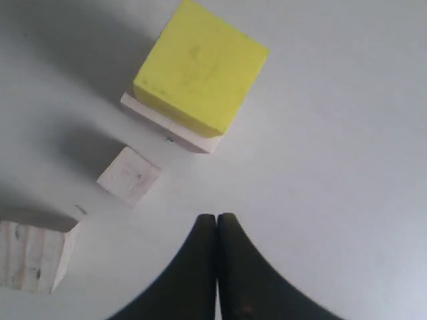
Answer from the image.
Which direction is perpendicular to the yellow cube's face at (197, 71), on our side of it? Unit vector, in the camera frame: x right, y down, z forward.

x=0.18, y=0.00, z=-0.98

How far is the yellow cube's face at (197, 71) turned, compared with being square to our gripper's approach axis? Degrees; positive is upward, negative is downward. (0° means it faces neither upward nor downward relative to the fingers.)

23

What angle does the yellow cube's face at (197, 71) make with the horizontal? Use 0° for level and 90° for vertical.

1 degree

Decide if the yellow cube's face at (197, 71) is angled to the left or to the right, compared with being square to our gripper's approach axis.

right

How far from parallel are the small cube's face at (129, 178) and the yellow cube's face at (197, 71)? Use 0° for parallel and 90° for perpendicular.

1 degree

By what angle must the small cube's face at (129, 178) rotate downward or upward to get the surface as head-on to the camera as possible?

turn it up by 3 degrees

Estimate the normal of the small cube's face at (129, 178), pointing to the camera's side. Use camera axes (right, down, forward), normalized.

x=0.20, y=0.00, z=-0.98

